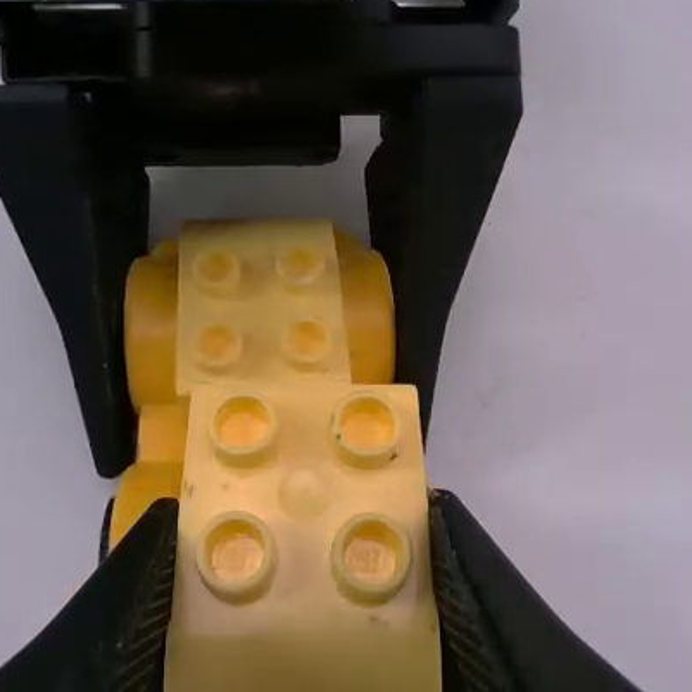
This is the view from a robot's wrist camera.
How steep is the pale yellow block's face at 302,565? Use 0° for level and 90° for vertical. 1 degree
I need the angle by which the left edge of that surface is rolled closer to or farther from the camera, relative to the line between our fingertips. closer by 2 degrees
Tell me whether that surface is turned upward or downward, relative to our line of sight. up
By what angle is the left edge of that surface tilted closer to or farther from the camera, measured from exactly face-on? closer by 2 degrees
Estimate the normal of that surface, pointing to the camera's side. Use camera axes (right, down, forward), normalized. x=0.09, y=-0.48, z=-0.87
